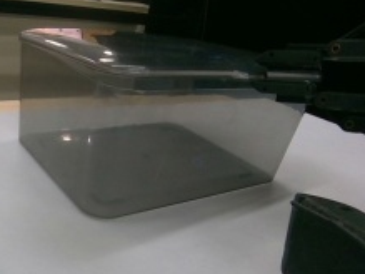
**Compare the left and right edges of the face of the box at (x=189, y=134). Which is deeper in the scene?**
The right edge

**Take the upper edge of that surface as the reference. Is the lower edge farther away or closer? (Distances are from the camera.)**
Farther away

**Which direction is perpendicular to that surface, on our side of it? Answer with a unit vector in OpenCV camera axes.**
[0.65, 0.42, -0.64]

